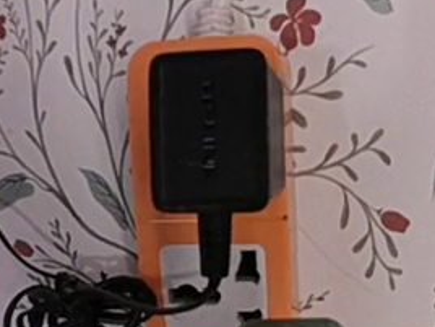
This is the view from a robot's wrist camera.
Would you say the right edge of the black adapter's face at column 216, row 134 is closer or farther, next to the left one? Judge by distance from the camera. Closer
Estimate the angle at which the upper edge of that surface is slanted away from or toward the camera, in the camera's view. Toward by 1 degree
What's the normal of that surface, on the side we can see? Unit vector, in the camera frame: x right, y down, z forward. [-0.15, 0.06, -0.99]
